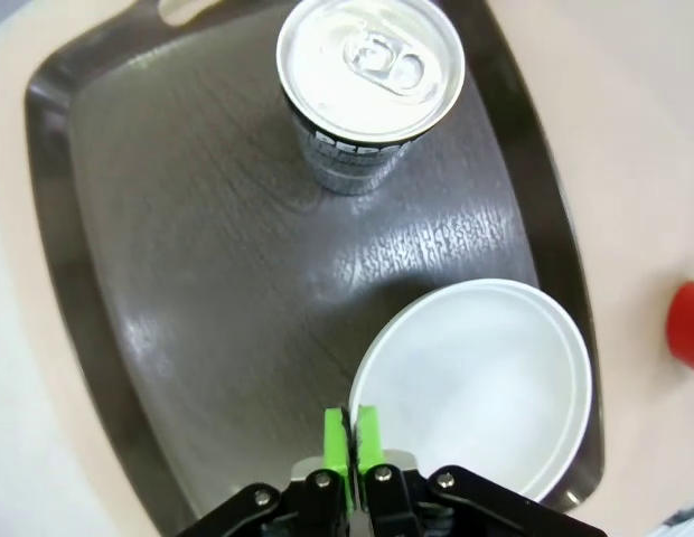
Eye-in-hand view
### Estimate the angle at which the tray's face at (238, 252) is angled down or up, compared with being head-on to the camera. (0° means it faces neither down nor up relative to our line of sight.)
down by 2°

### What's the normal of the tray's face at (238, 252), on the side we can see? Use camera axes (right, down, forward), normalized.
x=0.04, y=0.07, z=-1.00

